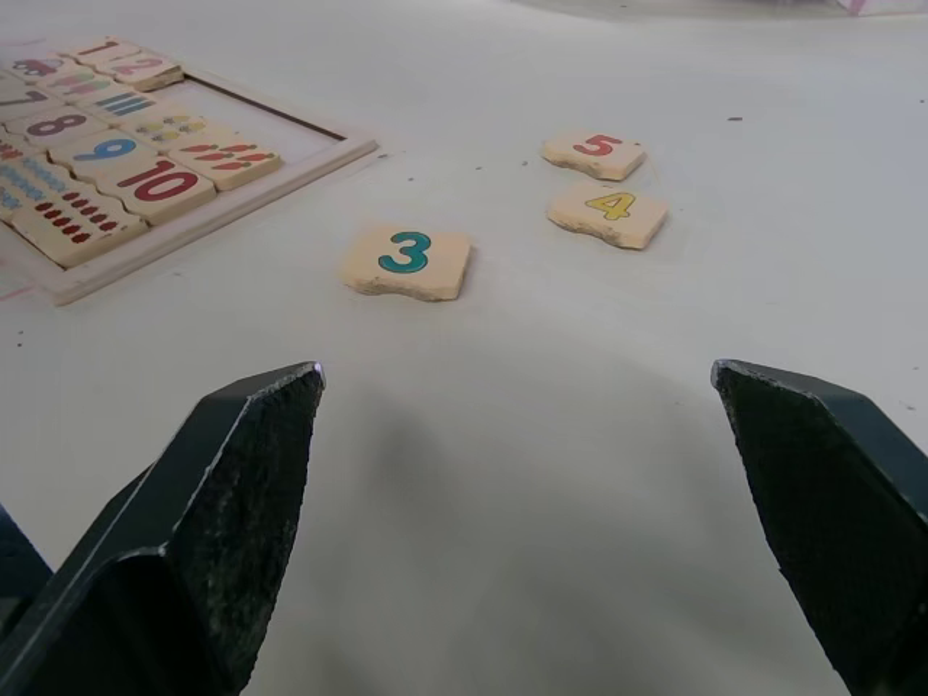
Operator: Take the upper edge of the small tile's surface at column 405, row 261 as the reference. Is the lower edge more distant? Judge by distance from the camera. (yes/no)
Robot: no
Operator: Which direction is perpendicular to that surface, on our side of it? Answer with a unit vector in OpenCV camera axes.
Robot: [-0.02, -0.71, -0.71]
